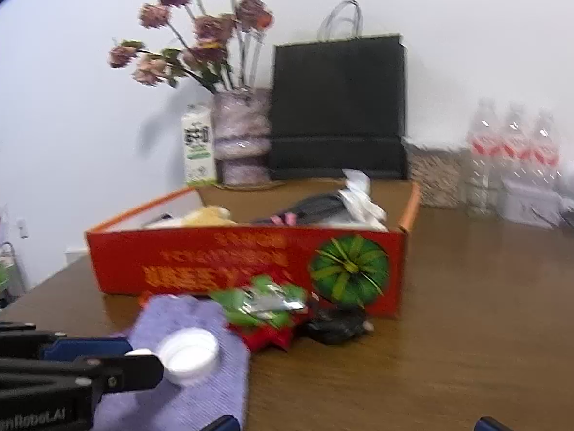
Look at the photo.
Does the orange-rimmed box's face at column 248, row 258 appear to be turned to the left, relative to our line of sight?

yep

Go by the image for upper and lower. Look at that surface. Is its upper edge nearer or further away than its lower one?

nearer

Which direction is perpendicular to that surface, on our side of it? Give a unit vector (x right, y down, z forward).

x=-0.35, y=0.29, z=-0.89

